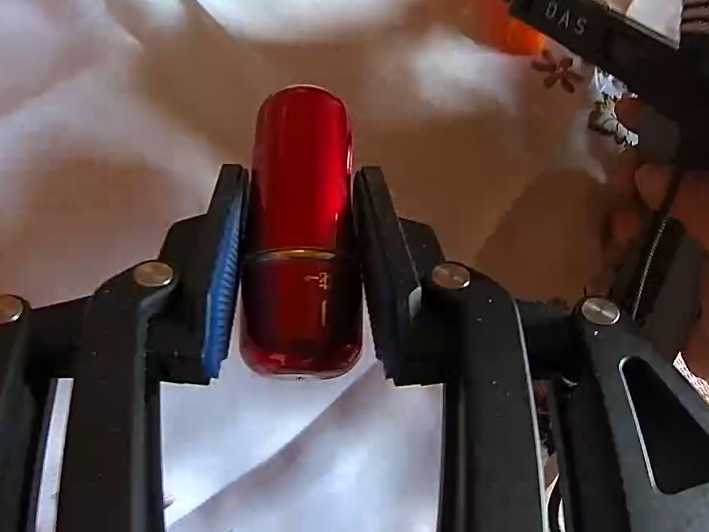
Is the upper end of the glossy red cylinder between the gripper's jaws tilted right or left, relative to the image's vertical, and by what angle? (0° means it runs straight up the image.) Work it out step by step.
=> Ends: upper <300, 86>; lower <304, 377>
Result: 1° left.
